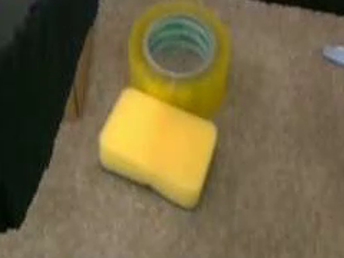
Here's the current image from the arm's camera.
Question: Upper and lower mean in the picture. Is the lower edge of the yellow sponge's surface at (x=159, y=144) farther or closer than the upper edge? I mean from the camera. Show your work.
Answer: Normal (right, down, forward): (0.05, -0.58, -0.81)
Result: closer

